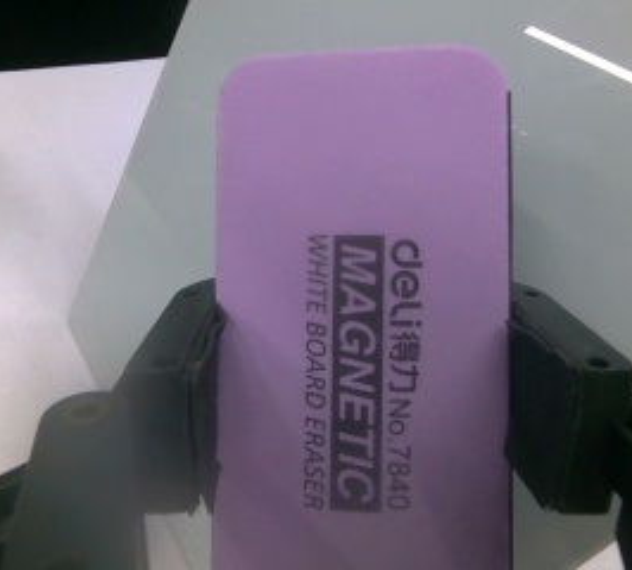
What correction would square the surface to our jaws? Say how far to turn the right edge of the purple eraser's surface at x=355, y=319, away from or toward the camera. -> turn it 8 degrees away from the camera
